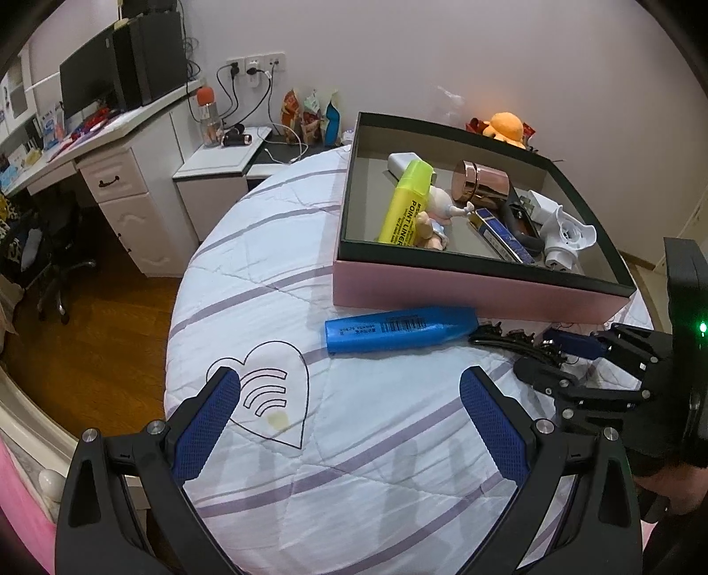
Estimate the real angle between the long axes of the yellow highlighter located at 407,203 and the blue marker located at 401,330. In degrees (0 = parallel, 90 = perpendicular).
66 deg.

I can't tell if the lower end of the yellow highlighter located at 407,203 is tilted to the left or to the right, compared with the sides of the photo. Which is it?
To the left.

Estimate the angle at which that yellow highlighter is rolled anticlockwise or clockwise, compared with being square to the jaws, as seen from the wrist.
Clockwise by 19 deg.

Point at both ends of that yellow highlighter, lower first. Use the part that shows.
393,248 and 421,159

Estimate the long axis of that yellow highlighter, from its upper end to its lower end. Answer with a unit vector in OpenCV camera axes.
x=-0.33, y=0.94, z=-0.03

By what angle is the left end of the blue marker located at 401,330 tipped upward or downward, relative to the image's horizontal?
Downward by 7 deg.

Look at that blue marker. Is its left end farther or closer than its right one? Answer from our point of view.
Closer.

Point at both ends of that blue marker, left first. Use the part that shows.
324,339 and 477,319

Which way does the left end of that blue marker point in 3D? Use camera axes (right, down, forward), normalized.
x=-0.99, y=0.09, z=-0.11

